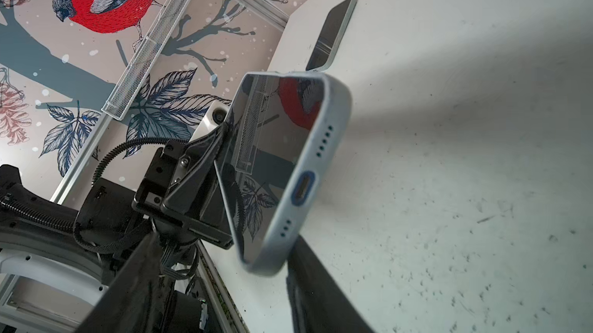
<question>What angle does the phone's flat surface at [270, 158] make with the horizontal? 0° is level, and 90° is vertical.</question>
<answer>7°</answer>
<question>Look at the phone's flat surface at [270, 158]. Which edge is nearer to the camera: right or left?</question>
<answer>right</answer>
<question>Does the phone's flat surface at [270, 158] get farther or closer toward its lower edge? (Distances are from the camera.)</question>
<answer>closer</answer>
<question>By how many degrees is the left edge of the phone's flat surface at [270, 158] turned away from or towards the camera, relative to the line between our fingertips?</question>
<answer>67° away</answer>
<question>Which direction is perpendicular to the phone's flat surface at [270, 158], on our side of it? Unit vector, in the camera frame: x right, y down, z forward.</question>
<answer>[-0.84, -0.30, -0.45]</answer>
